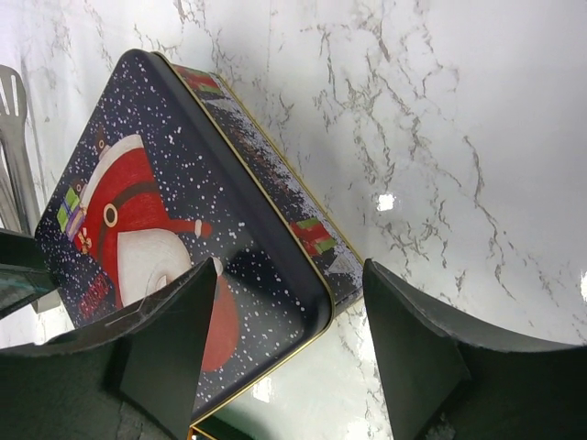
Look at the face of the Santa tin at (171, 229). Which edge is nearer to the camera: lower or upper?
the upper edge
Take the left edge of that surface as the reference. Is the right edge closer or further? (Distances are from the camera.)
closer
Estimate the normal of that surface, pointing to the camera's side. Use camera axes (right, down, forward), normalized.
x=-0.52, y=0.09, z=-0.85
